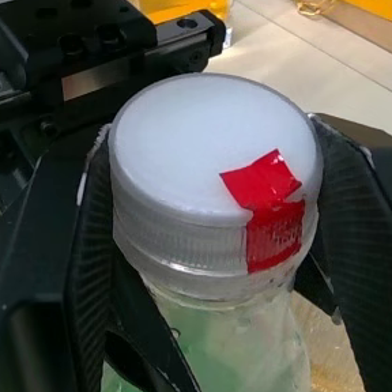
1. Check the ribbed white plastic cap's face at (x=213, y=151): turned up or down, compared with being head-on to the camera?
Up
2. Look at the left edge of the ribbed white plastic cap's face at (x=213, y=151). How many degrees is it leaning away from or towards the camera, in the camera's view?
4° towards
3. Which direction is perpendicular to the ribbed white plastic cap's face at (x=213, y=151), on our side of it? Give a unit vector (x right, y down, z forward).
[0.03, -0.68, -0.73]
